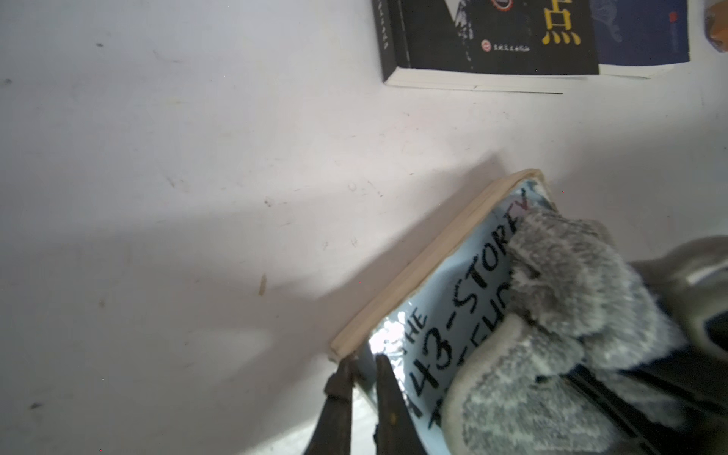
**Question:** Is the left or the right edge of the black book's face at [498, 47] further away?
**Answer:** The right edge.

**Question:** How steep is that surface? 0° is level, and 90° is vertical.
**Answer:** 2 degrees.

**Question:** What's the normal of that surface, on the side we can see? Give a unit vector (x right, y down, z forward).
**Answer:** (0.34, -0.05, -0.94)

